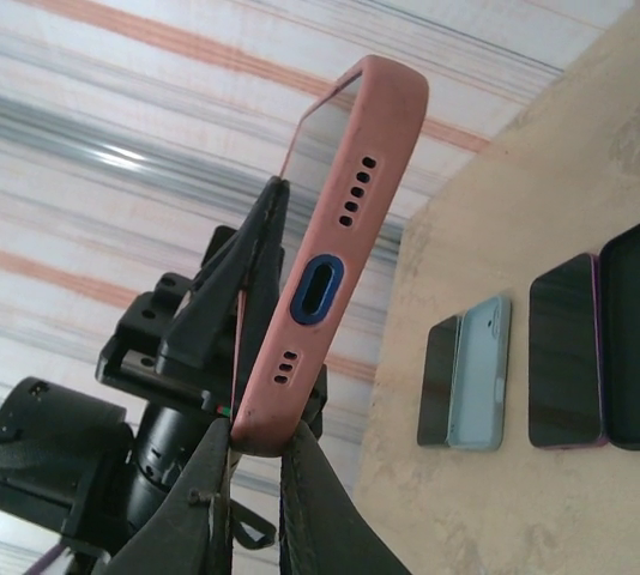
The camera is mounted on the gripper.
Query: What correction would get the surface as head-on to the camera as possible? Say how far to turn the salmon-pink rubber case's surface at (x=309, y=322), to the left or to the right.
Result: turn it left by 6 degrees
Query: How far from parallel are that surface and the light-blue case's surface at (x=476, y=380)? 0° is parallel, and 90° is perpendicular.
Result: 88 degrees
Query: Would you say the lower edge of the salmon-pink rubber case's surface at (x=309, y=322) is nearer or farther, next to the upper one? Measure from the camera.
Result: farther
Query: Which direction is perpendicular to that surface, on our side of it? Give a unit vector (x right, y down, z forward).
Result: (0.12, 0.32, -0.94)
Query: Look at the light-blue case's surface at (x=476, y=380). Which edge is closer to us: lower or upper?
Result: lower
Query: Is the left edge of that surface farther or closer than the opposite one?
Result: farther
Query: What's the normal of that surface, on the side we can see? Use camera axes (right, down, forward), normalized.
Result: (-0.93, -0.30, -0.19)
